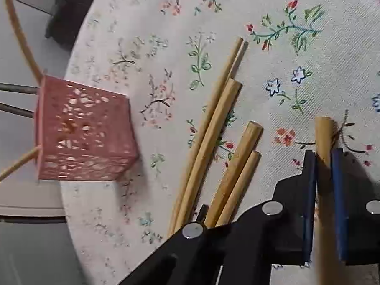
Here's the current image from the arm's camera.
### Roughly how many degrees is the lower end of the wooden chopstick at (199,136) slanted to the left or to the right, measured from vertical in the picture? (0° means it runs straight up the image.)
20 degrees left

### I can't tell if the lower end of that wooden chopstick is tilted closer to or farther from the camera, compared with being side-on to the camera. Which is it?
farther

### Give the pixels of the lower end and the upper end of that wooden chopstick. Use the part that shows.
(169,237) and (242,38)

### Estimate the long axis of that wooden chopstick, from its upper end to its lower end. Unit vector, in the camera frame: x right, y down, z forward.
(-0.34, 0.87, 0.35)

